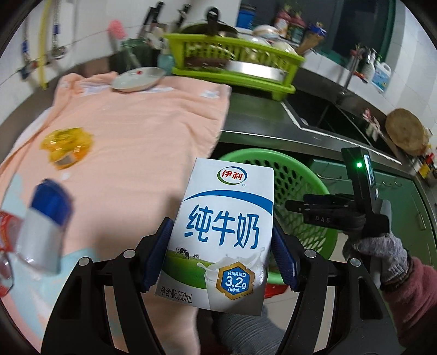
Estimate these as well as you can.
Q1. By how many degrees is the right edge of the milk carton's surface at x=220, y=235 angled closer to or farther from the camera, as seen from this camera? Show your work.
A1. Normal (right, down, forward): [-0.04, -0.59, -0.80]
Result: Closer by 2°

